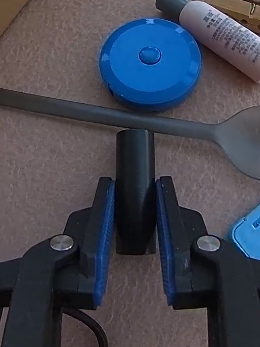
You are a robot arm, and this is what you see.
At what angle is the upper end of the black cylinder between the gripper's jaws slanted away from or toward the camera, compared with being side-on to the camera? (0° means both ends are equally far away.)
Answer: away by 4°
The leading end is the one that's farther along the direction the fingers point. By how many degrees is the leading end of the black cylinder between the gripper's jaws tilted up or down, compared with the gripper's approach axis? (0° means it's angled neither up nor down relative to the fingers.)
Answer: up by 56°
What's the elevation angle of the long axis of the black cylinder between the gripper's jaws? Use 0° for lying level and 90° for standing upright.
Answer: 3°
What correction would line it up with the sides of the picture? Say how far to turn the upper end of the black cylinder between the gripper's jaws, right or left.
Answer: turn it right by 2°
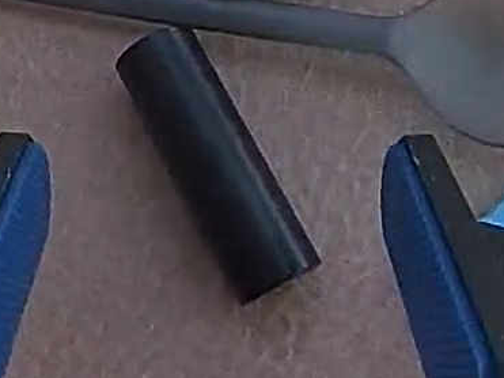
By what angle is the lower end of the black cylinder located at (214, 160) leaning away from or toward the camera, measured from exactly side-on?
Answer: toward by 11°
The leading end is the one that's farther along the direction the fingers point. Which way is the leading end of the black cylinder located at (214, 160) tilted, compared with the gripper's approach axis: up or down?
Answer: up
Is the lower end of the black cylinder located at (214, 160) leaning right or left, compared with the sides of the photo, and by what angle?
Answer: right by 26°
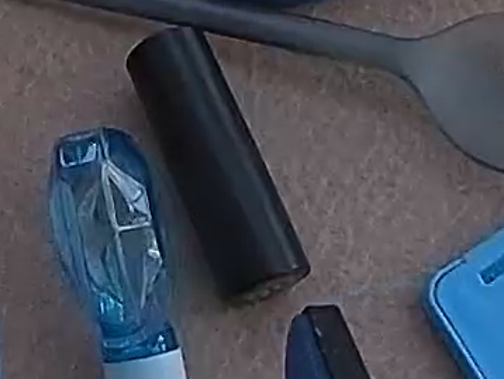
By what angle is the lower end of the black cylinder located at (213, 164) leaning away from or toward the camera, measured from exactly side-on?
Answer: toward by 17°
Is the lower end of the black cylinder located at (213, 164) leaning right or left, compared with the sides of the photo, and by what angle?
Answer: right by 22°
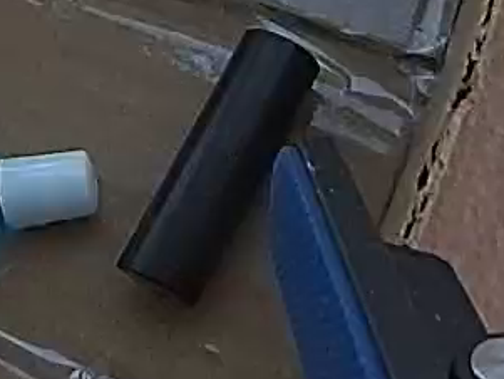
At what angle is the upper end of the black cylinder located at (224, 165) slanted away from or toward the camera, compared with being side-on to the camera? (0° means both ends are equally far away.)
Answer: away by 12°
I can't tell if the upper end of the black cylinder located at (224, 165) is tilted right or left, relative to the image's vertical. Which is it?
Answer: right
